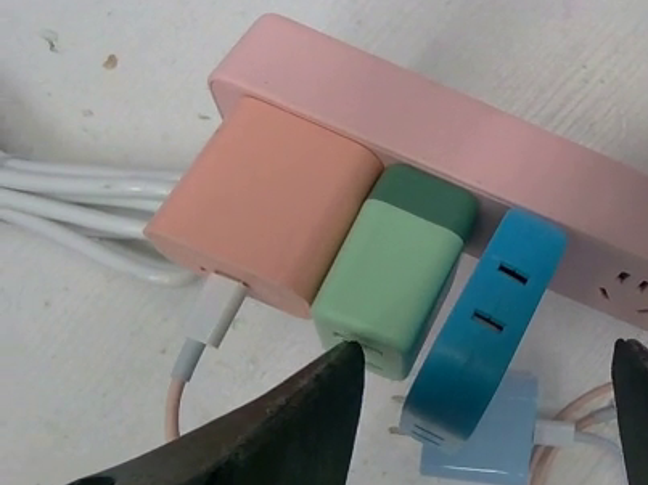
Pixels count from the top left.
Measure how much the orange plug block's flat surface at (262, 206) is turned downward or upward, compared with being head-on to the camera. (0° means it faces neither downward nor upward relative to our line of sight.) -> up by 20°
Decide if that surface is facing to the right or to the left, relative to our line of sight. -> left
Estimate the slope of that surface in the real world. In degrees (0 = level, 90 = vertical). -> 17°
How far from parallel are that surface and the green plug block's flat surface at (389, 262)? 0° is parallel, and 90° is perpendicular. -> 3°
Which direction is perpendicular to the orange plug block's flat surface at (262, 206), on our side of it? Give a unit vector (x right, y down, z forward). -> x=-0.11, y=-0.29, z=-0.95
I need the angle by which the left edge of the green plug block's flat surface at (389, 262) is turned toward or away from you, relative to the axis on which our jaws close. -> toward by 10°
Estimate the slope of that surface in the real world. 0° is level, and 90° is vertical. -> 20°
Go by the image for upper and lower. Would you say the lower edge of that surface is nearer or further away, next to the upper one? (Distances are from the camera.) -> nearer
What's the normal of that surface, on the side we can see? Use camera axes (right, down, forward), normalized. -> x=-0.11, y=-0.33, z=-0.94
